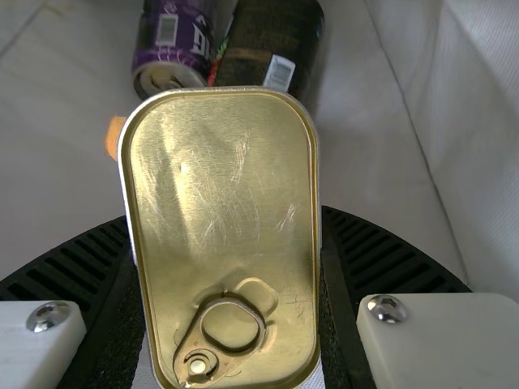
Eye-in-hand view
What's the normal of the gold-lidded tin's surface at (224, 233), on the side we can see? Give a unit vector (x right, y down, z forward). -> (0.10, 0.11, -0.99)
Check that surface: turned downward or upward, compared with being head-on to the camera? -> downward
